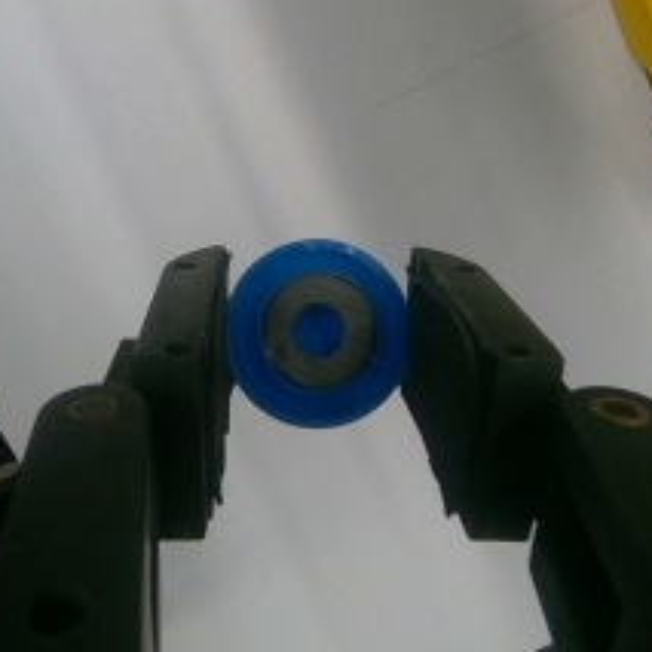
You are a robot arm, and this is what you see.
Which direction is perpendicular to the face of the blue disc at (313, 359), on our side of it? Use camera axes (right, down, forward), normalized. (0.07, 0.11, -0.99)
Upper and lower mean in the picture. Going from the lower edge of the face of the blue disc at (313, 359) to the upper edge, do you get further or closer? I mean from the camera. Closer
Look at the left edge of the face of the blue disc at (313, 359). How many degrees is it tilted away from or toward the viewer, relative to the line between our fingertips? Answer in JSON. {"direction": "away", "degrees": 2}
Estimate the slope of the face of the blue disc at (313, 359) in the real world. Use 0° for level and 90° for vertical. 9°
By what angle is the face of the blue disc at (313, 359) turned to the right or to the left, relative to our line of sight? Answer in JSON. {"direction": "right", "degrees": 3}
